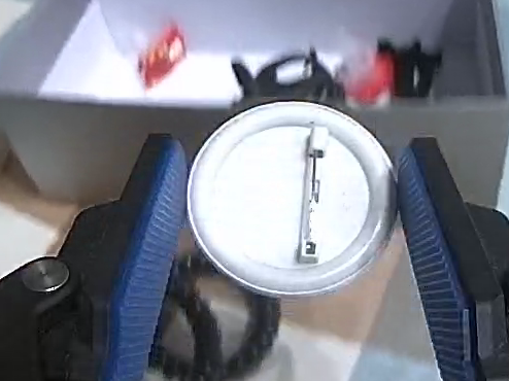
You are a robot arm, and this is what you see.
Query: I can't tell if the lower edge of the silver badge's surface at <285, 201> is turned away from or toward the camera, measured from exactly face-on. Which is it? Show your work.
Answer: Normal (right, down, forward): x=-0.01, y=-0.34, z=-0.94
Result: toward
